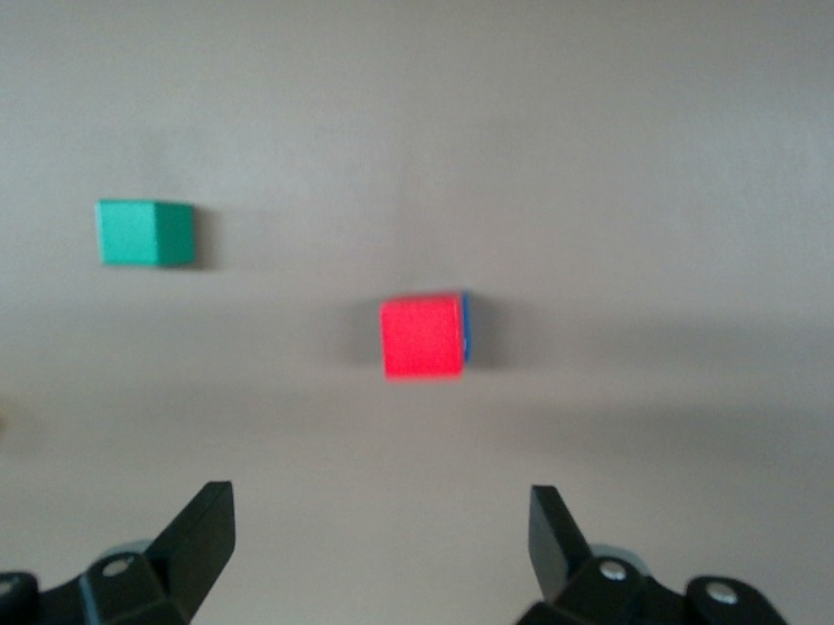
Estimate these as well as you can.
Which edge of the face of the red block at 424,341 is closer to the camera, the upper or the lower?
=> Upper
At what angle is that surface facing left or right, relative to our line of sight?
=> 7 degrees left
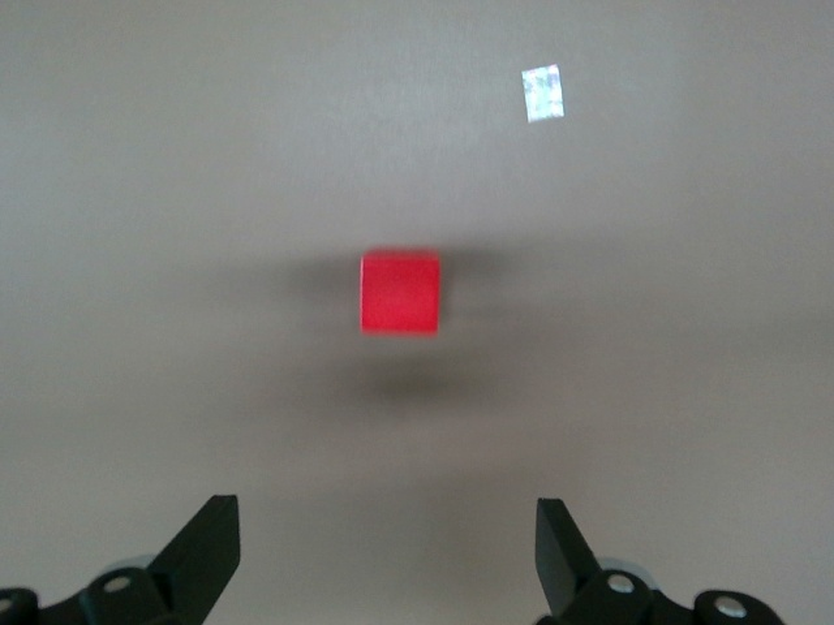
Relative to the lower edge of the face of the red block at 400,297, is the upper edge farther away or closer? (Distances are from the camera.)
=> Closer
